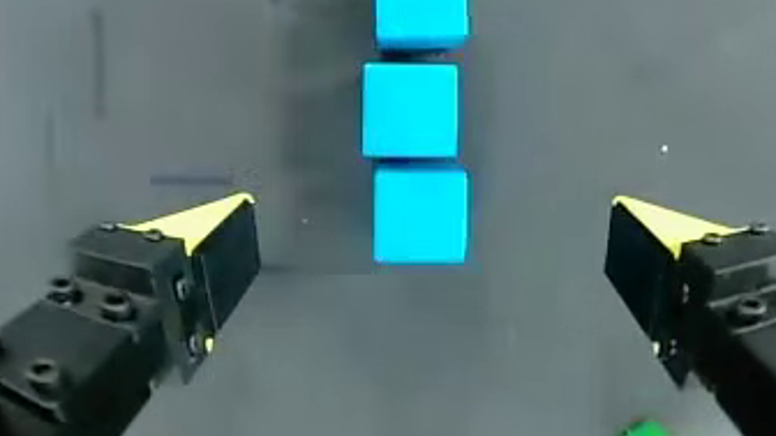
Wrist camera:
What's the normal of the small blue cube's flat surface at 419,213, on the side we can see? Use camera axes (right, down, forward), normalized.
x=-0.01, y=0.21, z=-0.98

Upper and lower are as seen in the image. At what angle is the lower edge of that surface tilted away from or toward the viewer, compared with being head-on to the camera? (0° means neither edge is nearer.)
Away by 11°.

